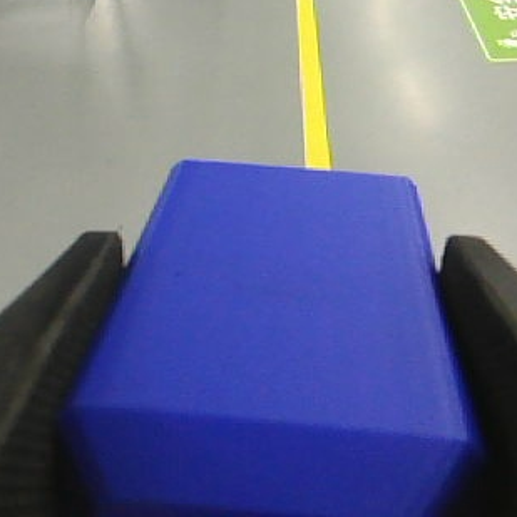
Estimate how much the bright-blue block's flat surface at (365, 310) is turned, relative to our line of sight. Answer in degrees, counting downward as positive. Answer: -53
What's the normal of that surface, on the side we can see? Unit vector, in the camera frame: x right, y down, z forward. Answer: x=-0.01, y=-0.83, z=-0.55
